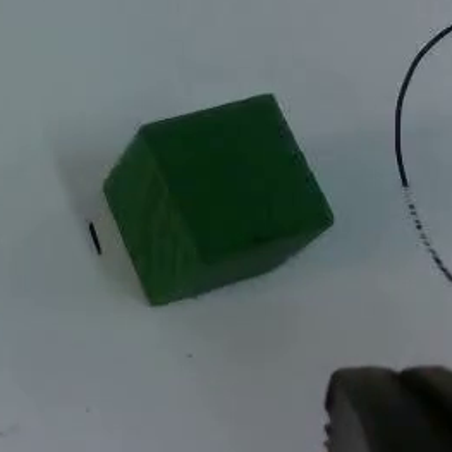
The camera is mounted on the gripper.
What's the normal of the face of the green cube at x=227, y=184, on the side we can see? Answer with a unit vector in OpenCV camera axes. x=0.32, y=-0.36, z=-0.88
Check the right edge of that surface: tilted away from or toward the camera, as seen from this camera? Away from the camera.
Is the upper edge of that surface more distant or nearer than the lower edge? More distant.
